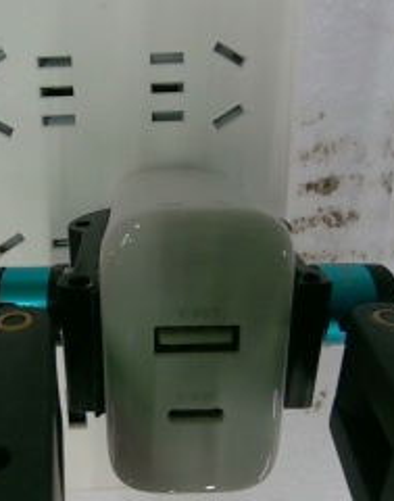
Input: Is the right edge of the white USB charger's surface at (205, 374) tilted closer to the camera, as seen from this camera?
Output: no
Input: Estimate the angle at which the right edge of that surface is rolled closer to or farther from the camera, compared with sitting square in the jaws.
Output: 1 degree closer to the camera
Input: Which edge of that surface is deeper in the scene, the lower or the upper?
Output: the lower edge
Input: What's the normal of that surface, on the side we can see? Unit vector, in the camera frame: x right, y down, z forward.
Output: [0.12, 0.26, -0.96]
